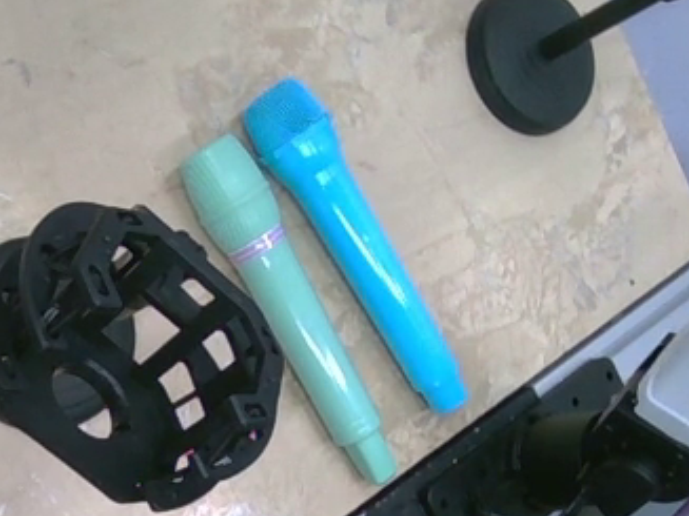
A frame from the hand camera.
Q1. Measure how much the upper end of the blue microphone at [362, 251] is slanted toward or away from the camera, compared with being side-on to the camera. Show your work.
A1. Ends: upper [265, 92]; lower [457, 409]
Axis, lower to upper (right, down, forward): (-0.51, -0.83, -0.22)
Result: Toward by 13 degrees

